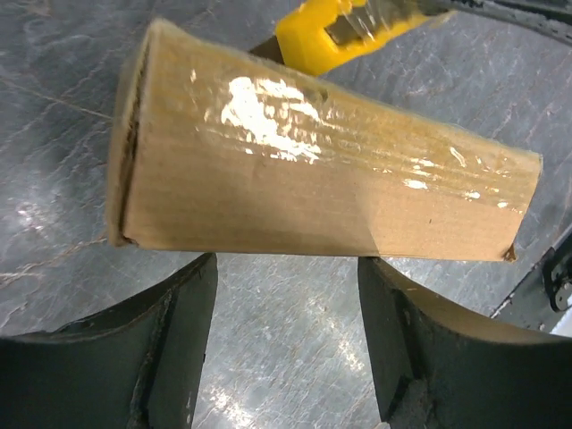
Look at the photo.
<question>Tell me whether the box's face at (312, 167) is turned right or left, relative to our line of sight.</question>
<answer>right</answer>
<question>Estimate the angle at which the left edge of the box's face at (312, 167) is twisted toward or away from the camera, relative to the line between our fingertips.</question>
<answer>toward by 27°</answer>
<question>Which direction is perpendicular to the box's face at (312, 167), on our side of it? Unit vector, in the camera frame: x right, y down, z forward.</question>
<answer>[0.45, 0.28, -0.85]</answer>
